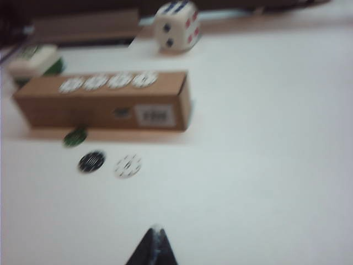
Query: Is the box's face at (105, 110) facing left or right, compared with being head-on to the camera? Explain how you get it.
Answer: Normal (right, down, forward): [-0.22, 0.64, -0.73]
Result: left
